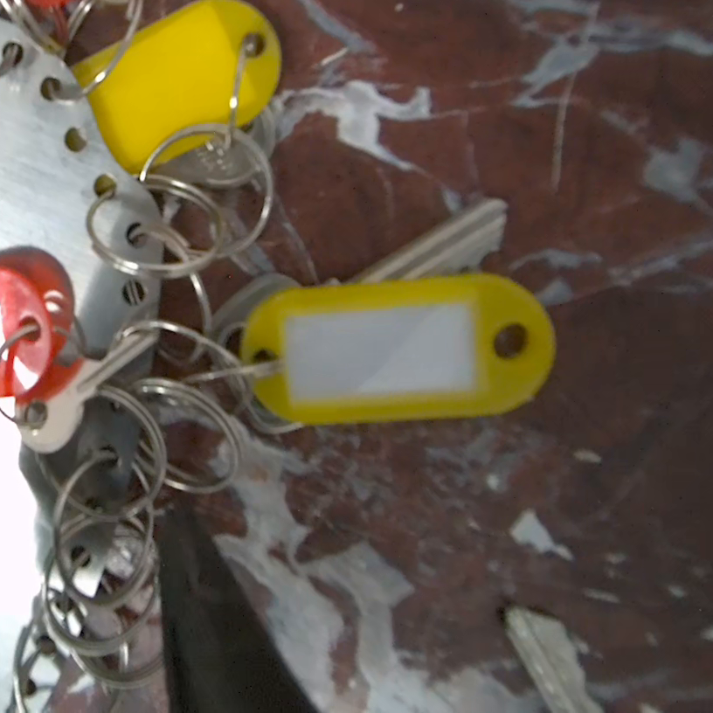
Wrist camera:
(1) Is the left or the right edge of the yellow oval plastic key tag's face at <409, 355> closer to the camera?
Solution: left
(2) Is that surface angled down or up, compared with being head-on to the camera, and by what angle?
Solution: down by 17°
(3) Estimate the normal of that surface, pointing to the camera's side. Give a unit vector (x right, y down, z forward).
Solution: (0.34, 0.27, -0.90)
